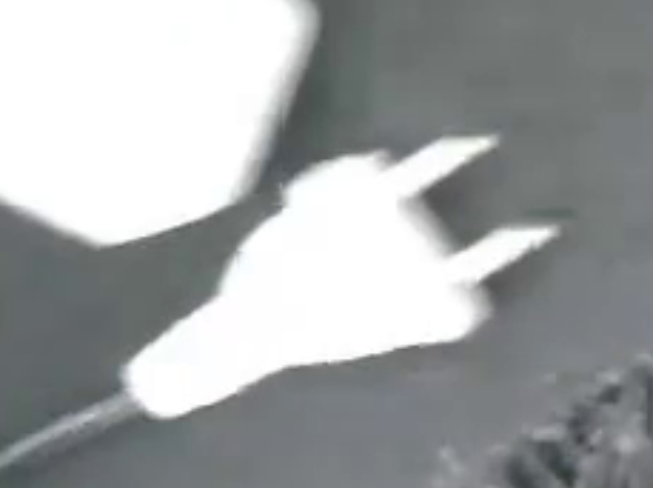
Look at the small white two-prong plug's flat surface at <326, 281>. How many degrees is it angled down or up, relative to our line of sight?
17 degrees down
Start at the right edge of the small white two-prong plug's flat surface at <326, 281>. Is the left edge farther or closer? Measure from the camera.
farther
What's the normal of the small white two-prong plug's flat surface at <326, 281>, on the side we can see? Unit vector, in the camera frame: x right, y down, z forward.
x=-0.33, y=0.25, z=-0.91
